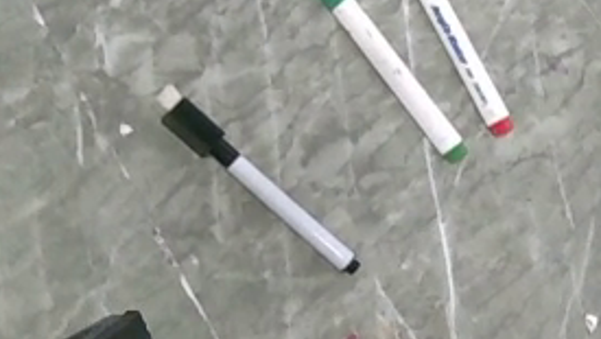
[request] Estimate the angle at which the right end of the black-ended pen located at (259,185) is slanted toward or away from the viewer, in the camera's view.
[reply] away by 5 deg
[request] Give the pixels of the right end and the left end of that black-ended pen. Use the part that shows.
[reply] (356,270) and (157,96)
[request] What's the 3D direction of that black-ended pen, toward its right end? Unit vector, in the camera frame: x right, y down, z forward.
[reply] [0.74, 0.67, 0.10]
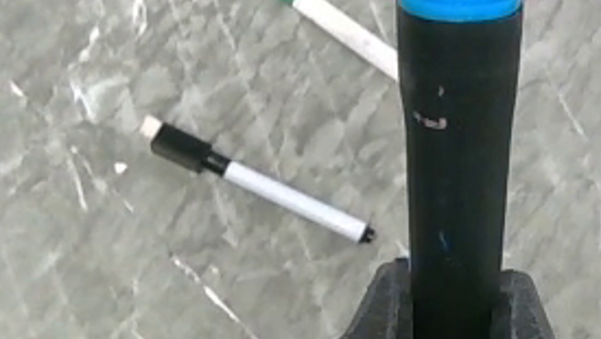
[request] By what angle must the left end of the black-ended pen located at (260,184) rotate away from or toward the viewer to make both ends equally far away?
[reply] turn it toward the viewer by 4 deg
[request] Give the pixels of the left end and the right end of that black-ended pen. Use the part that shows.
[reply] (140,128) and (372,237)
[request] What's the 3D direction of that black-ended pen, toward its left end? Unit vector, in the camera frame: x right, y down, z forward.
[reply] [-0.90, -0.44, 0.03]
